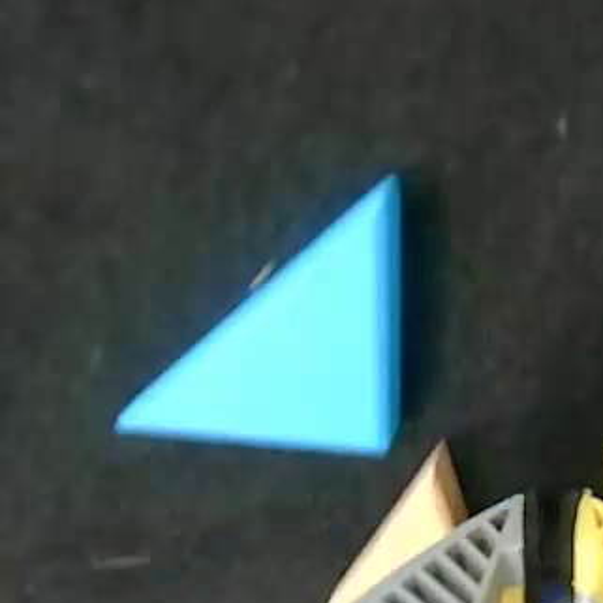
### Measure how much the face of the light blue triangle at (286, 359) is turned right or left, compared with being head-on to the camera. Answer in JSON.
{"direction": "left", "degrees": 23}

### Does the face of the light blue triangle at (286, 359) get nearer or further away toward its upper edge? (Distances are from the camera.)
Nearer

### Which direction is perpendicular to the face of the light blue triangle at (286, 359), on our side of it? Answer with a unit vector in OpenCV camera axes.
[-0.35, 0.32, -0.88]

